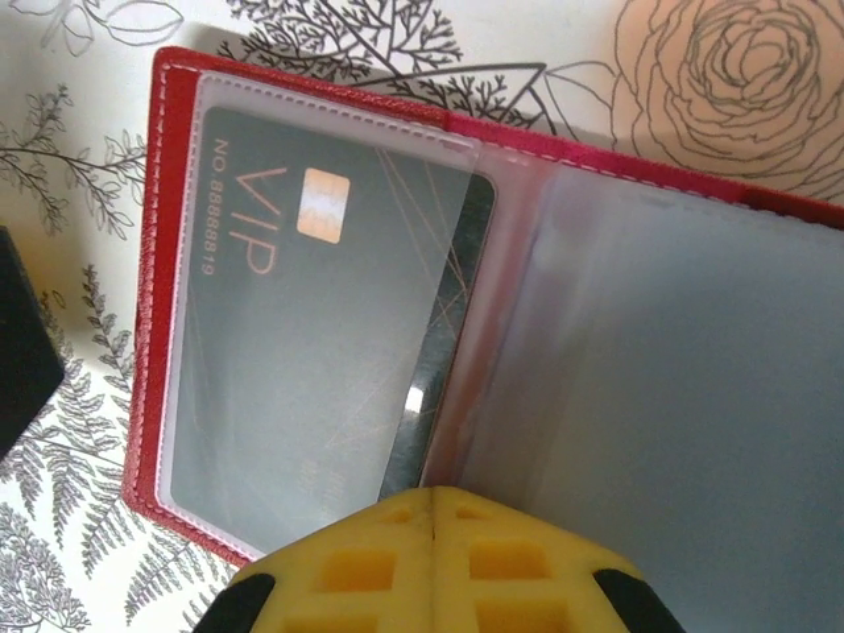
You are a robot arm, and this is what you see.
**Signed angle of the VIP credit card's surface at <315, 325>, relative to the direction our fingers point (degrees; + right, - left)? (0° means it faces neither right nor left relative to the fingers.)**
-22

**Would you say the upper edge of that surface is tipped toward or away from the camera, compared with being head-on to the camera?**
Toward

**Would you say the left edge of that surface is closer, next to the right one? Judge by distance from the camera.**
Nope

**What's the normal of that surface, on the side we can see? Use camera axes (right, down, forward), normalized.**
x=-0.37, y=0.21, z=-0.90

